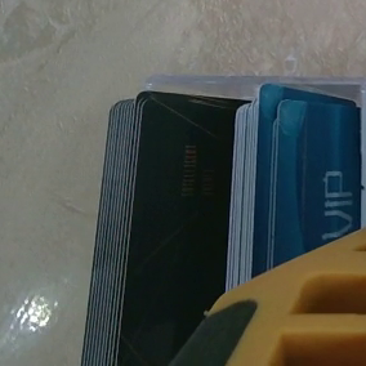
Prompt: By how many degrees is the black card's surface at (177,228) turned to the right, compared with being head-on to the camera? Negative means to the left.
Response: 21

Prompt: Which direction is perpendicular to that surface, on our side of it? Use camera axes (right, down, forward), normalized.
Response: x=0.36, y=0.04, z=-0.93

